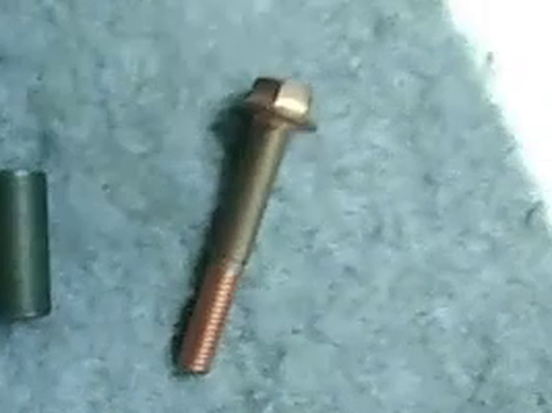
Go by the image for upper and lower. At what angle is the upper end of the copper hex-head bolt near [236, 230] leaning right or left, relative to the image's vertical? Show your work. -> Ends: upper [286, 79]; lower [190, 374]
Result: 18° right
